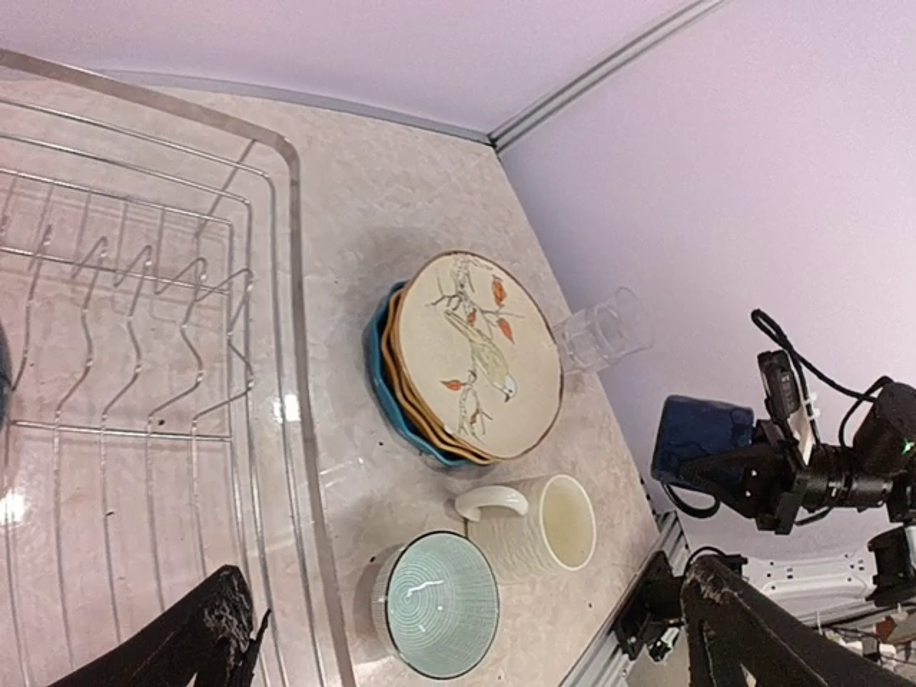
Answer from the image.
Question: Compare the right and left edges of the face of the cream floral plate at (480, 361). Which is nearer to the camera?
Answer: The left edge

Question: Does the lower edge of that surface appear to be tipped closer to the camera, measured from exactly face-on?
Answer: Yes

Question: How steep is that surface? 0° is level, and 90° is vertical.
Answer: 8°

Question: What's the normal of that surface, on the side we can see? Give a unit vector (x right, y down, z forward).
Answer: [0.61, -0.34, -0.71]

